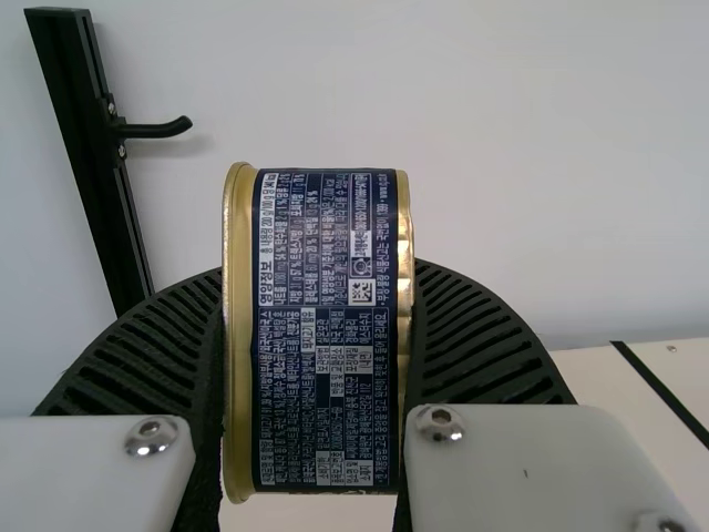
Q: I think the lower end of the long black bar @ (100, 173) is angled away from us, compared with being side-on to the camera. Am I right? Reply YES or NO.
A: YES
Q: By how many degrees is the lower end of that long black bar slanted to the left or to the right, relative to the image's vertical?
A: 14 deg to the right
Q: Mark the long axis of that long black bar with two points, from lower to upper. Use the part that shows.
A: (136, 311) and (57, 7)
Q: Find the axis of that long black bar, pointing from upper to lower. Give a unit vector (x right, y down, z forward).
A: [-0.07, 0.83, 0.55]
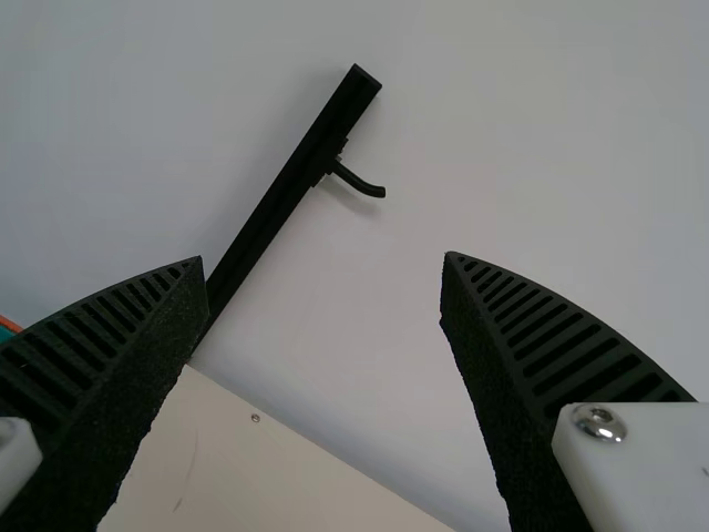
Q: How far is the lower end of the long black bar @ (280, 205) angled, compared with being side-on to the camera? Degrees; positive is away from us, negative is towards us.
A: 21
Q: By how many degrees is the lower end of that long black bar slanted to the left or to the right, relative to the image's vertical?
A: 36 deg to the left
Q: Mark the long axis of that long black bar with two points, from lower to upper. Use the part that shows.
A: (188, 332) and (373, 77)
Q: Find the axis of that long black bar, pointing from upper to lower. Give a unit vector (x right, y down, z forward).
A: [-0.61, 0.72, 0.32]
